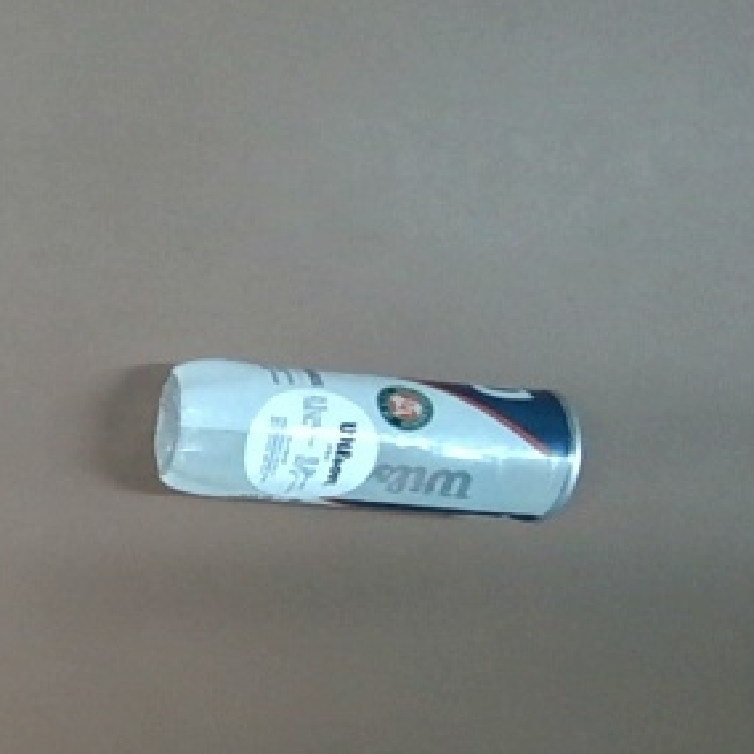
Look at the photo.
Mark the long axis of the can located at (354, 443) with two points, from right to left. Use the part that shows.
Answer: (580, 466) and (156, 424)
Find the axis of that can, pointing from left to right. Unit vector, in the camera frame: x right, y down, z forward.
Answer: [0.92, 0.12, 0.36]
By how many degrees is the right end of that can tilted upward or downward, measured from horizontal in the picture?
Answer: down by 6°
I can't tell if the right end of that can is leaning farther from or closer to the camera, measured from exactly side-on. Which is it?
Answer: farther
